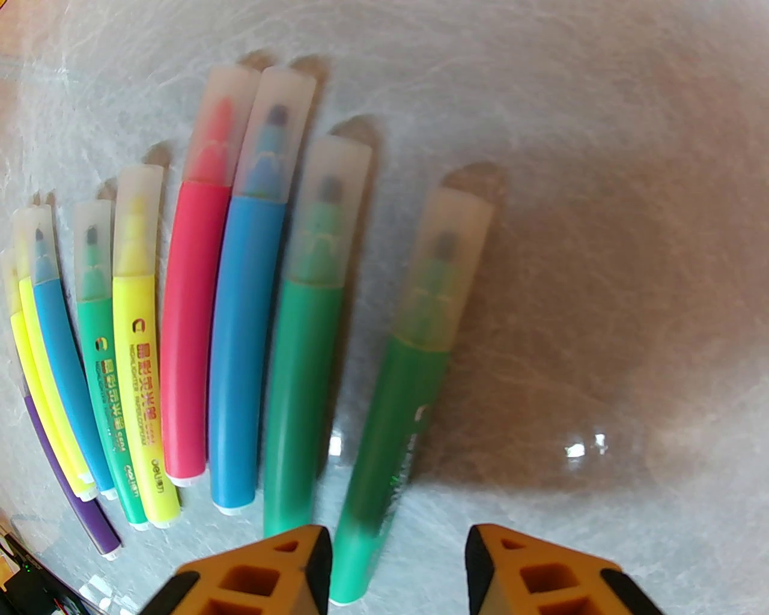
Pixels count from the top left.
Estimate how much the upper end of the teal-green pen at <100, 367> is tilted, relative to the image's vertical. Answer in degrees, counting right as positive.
-8

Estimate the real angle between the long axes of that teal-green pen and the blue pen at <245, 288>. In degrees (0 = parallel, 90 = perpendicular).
10°.

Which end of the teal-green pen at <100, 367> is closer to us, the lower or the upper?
Upper.

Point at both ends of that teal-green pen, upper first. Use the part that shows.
<95, 201> and <141, 530>

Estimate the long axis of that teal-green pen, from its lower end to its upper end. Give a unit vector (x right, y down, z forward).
(-0.01, -1.00, -0.10)

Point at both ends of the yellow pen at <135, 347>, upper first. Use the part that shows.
<144, 165> and <163, 528>

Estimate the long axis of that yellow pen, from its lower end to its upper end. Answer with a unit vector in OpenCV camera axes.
(0.06, -0.99, -0.09)

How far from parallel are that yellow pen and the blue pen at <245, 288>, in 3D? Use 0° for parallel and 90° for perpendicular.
7°.

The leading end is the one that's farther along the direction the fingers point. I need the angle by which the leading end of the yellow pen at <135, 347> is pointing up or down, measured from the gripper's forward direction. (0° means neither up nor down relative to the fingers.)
Up by 71°.

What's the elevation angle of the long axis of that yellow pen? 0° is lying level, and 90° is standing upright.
4°.

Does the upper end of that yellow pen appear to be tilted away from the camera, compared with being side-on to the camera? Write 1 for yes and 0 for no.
0

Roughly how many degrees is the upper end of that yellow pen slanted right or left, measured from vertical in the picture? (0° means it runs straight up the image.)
Left by 3°.

